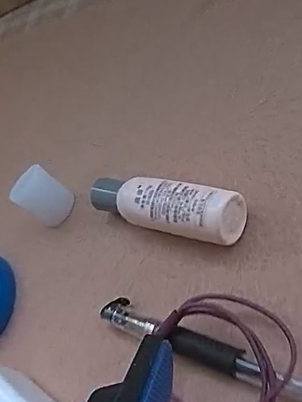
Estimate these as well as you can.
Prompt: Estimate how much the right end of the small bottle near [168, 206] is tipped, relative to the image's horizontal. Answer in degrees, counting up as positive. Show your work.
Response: Ends: right [246, 222]; left [90, 190]
Result: -12

